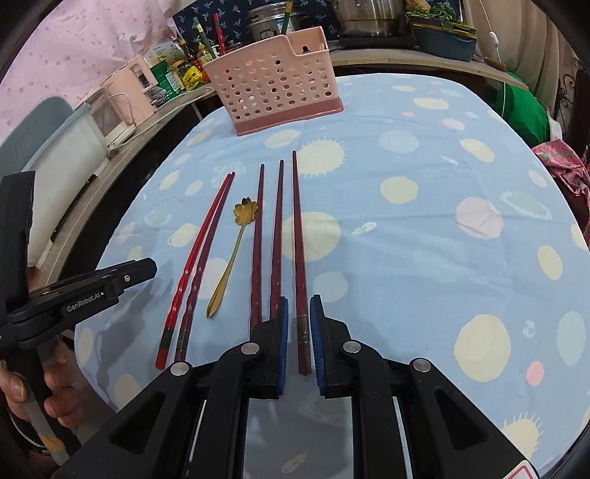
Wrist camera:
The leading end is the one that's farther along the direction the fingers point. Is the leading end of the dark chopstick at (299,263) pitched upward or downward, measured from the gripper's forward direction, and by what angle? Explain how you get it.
Ends: upper (294,150); lower (304,375)
Axis, lower to upper (right, down, forward): (-0.03, -0.80, 0.60)
Fingers: (0.00, -0.22, 0.98)
Result: 40 degrees up
